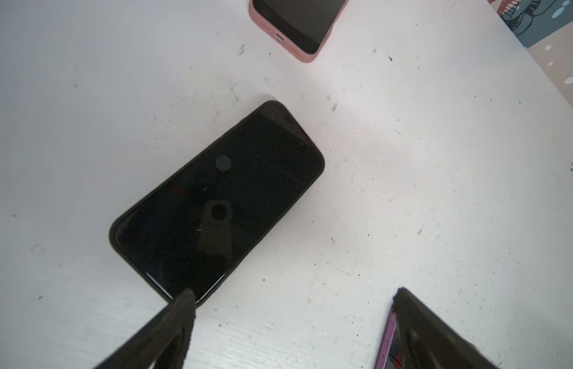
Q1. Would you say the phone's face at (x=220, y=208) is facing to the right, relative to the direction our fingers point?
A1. Yes.

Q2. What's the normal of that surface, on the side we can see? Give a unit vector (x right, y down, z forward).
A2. x=0.37, y=-0.13, z=-0.92

